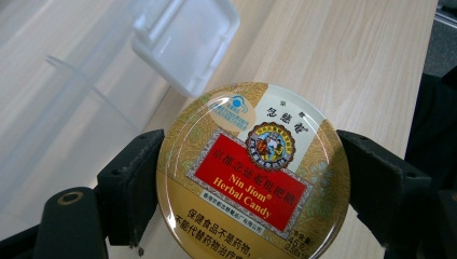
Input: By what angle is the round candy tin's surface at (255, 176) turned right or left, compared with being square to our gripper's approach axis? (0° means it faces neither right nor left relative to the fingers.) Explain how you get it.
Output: Normal (right, down, forward): (0.00, -0.15, -0.99)
Fingers: (0.00, -0.30, 0.95)
Result: 0°
